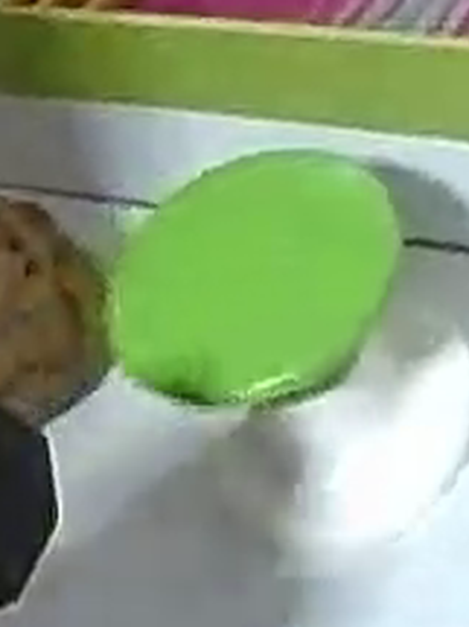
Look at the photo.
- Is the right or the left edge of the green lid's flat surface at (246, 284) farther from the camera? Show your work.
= Normal (right, down, forward): [-0.35, -0.54, -0.76]
Result: The left edge
